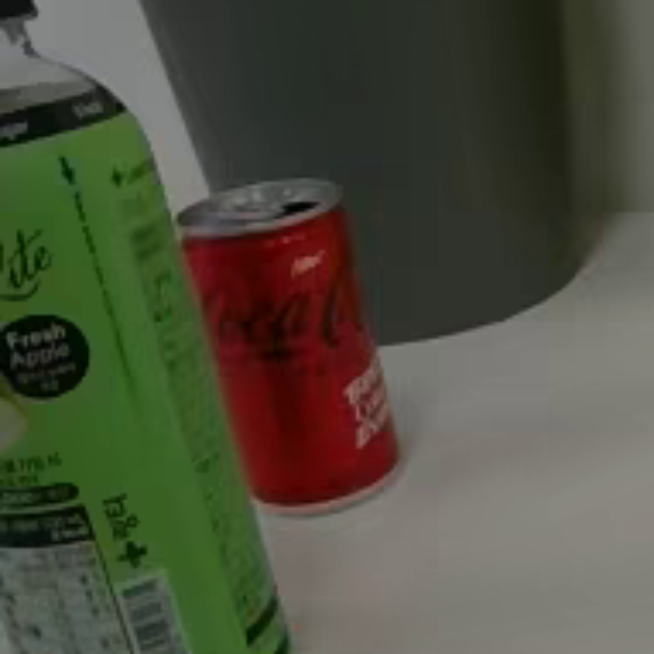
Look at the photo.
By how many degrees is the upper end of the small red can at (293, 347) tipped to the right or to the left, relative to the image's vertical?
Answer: To the left by 14°
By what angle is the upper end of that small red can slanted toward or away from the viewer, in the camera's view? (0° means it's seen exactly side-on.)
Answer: Toward the viewer by 21°
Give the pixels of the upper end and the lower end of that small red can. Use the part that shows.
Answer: (253, 184) and (333, 507)
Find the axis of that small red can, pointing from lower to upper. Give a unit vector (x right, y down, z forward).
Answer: x=-0.20, y=-0.92, z=-0.34
